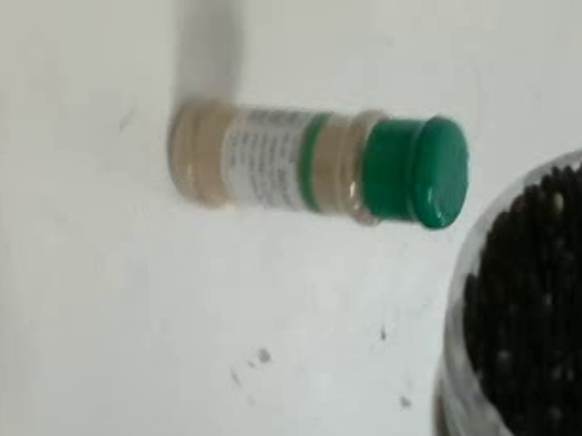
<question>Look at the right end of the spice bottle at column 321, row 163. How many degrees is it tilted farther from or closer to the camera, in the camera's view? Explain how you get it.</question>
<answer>Ends: right column 467, row 180; left column 171, row 145
Axis, left to right (right, down, forward): x=0.84, y=0.11, z=-0.54
Result: 32 degrees closer.</answer>
